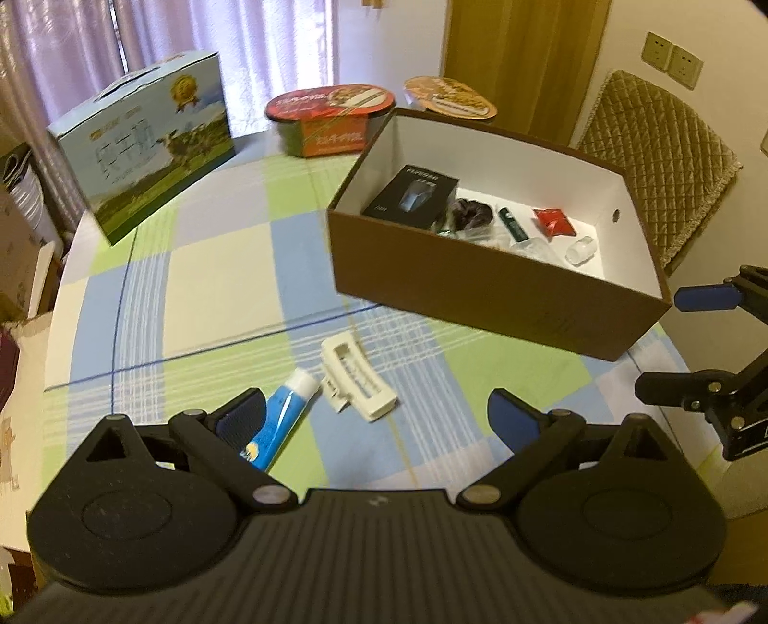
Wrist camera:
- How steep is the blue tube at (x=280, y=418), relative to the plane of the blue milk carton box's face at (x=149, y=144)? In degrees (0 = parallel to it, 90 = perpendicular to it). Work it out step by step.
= Ends: upper (x=306, y=370); lower (x=255, y=466)
Axis, lower to upper (right, down, forward): [0.42, -0.82, 0.38]
Other normal: [0.83, 0.50, -0.26]
Result: 9°
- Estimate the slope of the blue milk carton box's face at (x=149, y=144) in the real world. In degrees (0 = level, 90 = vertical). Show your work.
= Normal (right, down, forward): [0.83, 0.50, -0.26]
Up: [0.04, -0.56, -0.83]
Result: 88°
